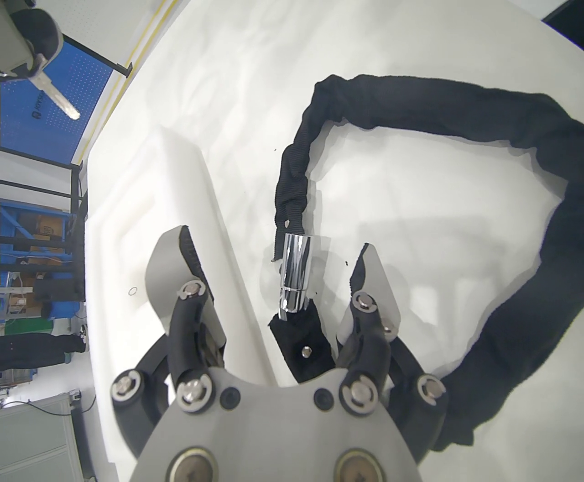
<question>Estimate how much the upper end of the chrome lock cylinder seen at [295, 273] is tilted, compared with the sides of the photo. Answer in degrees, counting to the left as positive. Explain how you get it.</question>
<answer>Ends: upper [300, 234]; lower [289, 313]
Result: -8</answer>
